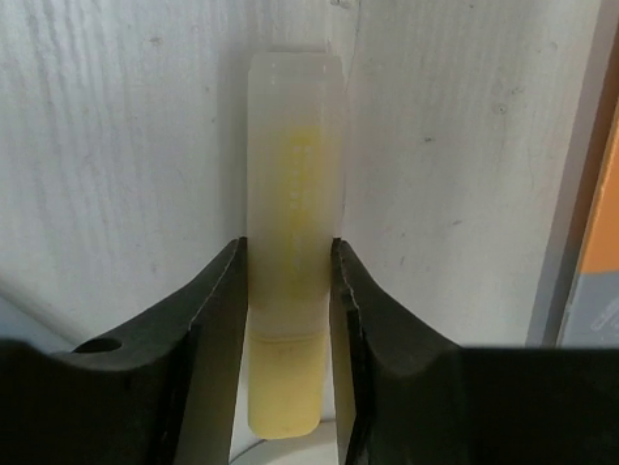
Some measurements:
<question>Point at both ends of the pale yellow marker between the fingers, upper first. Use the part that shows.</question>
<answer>(296, 51) and (290, 438)</answer>
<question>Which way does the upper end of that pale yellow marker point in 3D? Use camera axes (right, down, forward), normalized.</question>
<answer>[0.02, -0.94, -0.34]</answer>
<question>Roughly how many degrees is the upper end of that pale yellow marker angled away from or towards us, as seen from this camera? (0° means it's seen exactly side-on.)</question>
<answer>24 degrees towards us</answer>
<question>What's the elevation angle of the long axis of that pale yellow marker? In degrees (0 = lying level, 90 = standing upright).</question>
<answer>7 degrees</answer>
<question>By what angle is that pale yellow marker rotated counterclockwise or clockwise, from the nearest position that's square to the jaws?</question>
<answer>1 degree clockwise</answer>
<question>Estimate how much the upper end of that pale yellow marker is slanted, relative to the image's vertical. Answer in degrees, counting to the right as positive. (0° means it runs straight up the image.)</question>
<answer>1</answer>
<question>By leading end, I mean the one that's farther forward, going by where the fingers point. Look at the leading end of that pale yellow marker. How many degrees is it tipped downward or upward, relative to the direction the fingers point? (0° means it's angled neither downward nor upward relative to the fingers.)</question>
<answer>55 degrees upward</answer>
